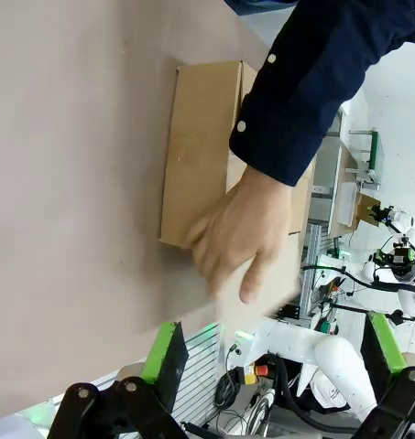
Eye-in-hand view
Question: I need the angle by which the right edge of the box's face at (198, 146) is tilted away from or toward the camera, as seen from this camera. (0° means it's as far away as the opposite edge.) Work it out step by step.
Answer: Normal (right, down, forward): [-0.59, 0.04, -0.80]
Result: Toward by 38 degrees.

